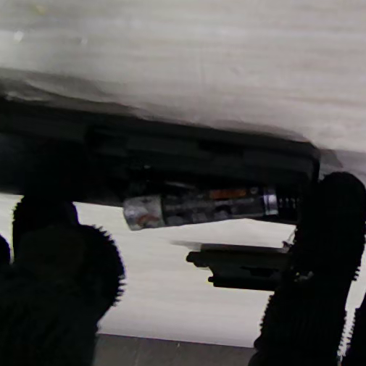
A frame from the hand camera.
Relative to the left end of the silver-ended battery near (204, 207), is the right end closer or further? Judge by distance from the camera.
closer

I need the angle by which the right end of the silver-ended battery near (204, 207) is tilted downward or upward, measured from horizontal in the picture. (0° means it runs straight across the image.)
up by 5 deg

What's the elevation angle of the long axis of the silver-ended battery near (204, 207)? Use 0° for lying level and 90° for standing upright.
11 deg

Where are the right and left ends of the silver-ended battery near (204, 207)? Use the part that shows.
(277, 200) and (123, 214)

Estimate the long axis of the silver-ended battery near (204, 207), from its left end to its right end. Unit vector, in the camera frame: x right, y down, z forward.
(0.94, -0.12, -0.32)

